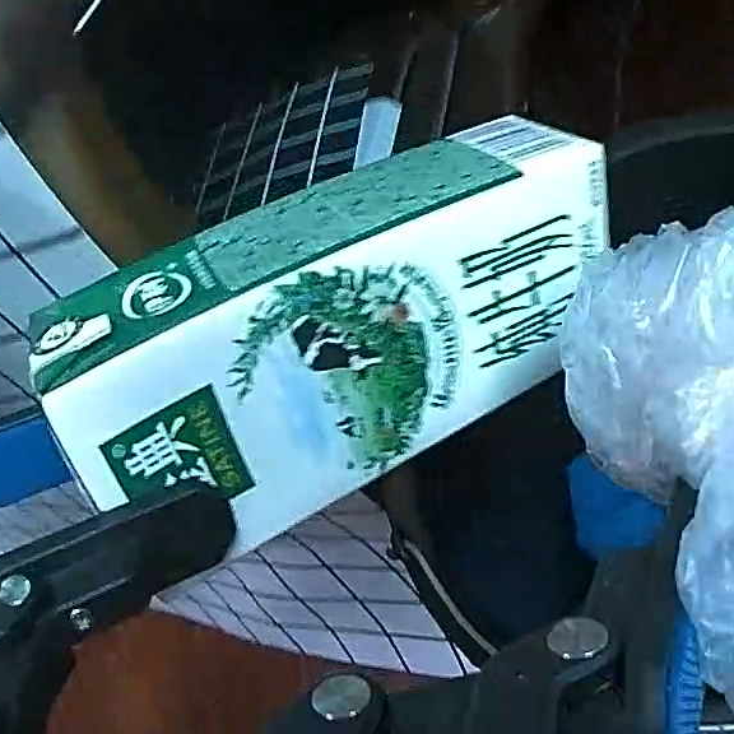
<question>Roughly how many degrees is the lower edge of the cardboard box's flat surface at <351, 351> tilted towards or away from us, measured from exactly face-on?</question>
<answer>away by 22°</answer>
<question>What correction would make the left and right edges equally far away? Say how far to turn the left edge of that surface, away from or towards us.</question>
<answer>turn it away from us by 24°</answer>
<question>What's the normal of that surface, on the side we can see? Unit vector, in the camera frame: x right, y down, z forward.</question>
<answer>(0.40, 0.36, -0.84)</answer>
